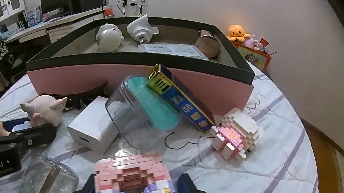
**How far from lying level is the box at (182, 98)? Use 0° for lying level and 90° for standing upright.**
41°

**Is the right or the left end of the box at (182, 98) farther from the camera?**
right

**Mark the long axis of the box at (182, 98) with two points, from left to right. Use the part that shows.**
(149, 71) and (212, 127)

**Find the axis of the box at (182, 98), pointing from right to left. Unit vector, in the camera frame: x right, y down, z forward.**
[-0.68, -0.58, -0.45]

